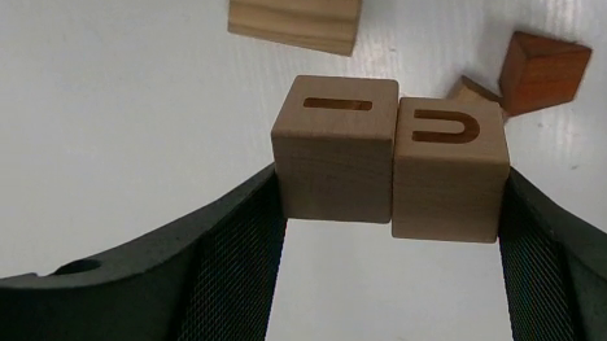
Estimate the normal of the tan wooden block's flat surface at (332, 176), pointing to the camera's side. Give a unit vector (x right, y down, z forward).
x=-0.20, y=0.62, z=-0.76
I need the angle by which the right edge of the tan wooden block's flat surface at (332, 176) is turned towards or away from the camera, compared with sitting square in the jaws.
1 degree towards
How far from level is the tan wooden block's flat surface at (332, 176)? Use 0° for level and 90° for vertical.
8 degrees
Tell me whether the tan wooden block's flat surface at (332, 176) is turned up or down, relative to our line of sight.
down
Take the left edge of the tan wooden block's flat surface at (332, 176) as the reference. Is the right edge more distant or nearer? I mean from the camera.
nearer
